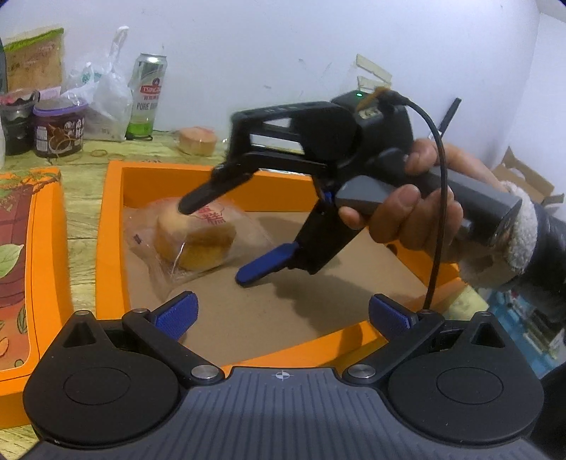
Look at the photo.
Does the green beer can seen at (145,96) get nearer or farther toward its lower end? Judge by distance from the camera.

Farther

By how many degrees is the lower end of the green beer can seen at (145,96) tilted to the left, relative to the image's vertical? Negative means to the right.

8

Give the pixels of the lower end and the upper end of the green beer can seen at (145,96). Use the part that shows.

(140,139) and (152,54)

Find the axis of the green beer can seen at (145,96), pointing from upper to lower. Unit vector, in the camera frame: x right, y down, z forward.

x=-0.27, y=0.81, z=0.52

